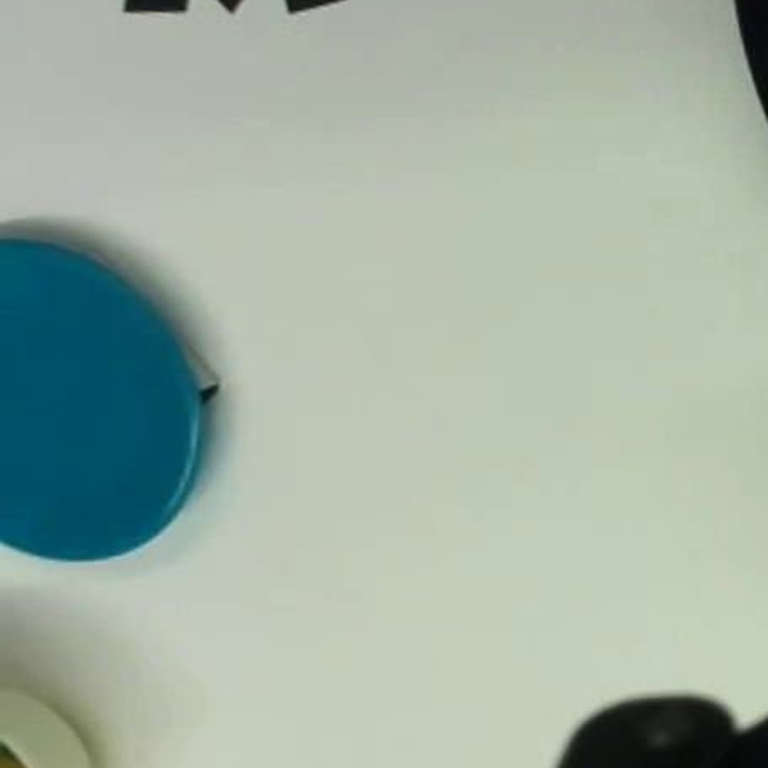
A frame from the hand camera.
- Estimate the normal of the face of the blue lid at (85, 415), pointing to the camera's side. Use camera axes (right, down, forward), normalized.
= [-0.55, 0.21, -0.81]
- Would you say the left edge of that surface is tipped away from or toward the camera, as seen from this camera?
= Away
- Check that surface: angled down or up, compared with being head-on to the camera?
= Down
